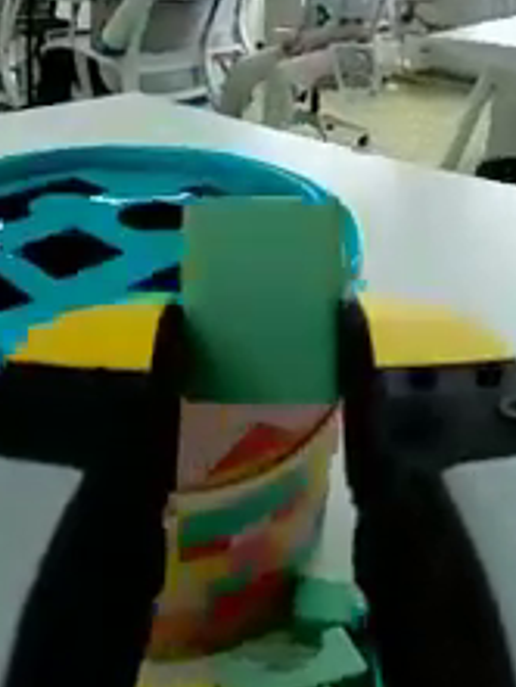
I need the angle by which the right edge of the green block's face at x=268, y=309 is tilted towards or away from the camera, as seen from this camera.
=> 1° towards the camera
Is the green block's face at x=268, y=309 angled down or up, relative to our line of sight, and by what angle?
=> 8° down
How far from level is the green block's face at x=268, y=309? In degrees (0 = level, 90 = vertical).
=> 66°
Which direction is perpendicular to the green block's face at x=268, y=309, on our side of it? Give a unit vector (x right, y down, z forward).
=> x=-0.03, y=0.19, z=-0.98
